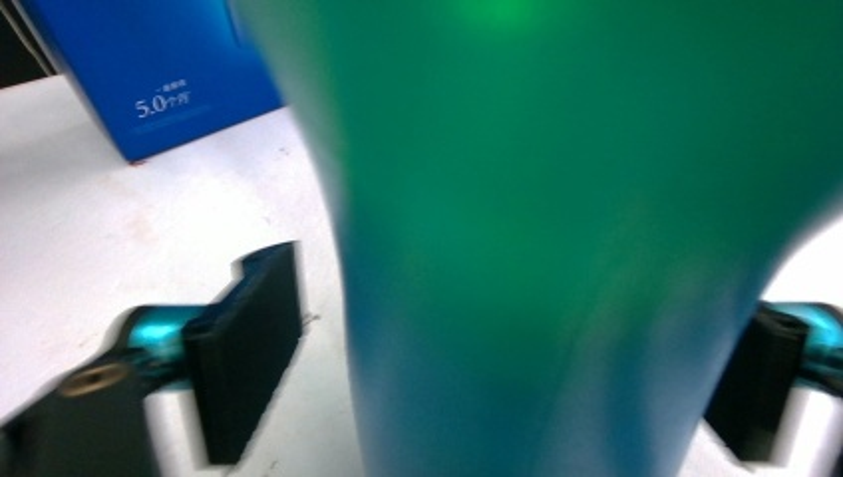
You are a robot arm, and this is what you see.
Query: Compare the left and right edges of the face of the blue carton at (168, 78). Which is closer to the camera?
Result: The left edge.
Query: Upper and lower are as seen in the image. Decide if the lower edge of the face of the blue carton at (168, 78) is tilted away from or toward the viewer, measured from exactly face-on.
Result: Away from the viewer.
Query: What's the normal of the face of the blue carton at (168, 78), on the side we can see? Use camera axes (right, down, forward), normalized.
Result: (0.65, 0.51, -0.56)
